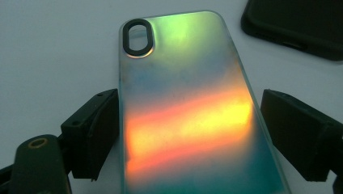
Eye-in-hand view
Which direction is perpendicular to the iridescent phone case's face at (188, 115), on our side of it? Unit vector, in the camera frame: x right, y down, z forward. (-0.01, -0.42, -0.91)
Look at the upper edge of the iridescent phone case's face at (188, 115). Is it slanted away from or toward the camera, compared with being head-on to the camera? away
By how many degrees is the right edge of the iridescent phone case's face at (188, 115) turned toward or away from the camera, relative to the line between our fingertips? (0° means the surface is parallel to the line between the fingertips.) 0°
